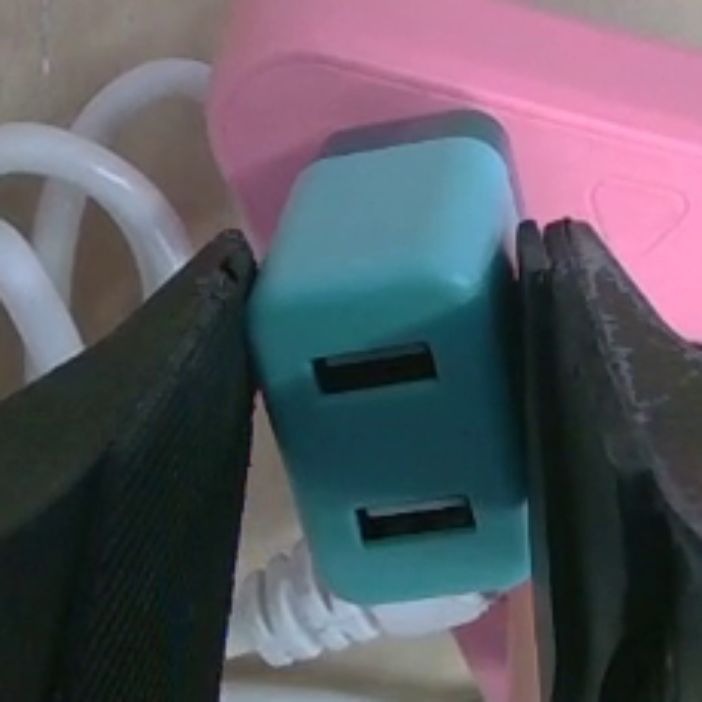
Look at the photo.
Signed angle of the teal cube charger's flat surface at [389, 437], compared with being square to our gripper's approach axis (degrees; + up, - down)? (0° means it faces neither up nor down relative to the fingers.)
27
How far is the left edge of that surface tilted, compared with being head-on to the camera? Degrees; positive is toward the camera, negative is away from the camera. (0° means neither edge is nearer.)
-2
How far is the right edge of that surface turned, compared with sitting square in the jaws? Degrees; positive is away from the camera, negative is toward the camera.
1
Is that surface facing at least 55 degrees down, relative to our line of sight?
no
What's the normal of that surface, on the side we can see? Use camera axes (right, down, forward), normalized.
x=-0.05, y=0.58, z=-0.82
